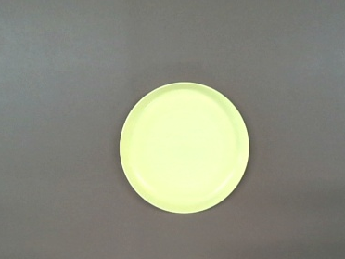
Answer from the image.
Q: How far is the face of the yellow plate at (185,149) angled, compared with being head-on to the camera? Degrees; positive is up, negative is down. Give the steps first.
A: Normal (right, down, forward): [-0.03, 0.03, -1.00]
Result: -5
